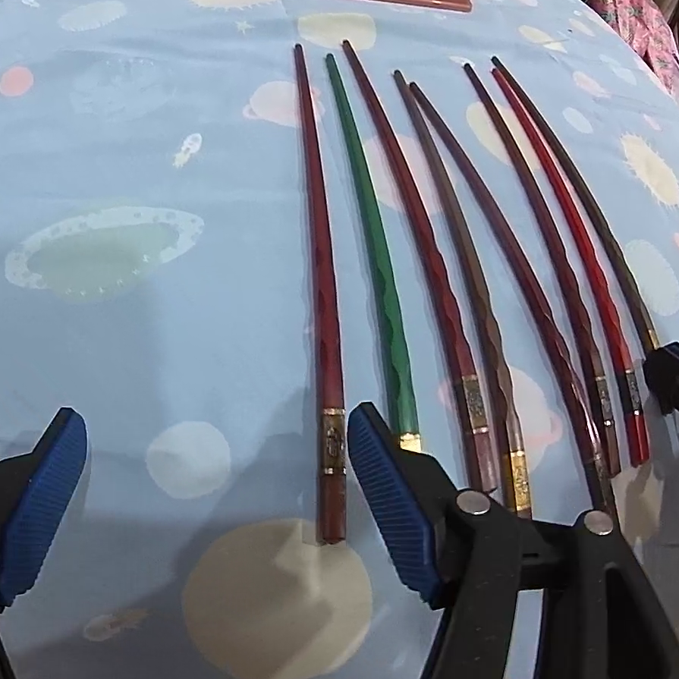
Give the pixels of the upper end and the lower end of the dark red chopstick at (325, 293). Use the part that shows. (296, 45) and (331, 543)
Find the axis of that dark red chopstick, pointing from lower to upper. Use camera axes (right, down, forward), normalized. x=-0.07, y=-0.92, z=0.39
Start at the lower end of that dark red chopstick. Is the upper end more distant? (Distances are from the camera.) yes
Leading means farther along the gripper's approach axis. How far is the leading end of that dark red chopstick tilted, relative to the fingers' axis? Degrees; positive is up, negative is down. 45
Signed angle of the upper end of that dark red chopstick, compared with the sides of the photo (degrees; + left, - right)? 4
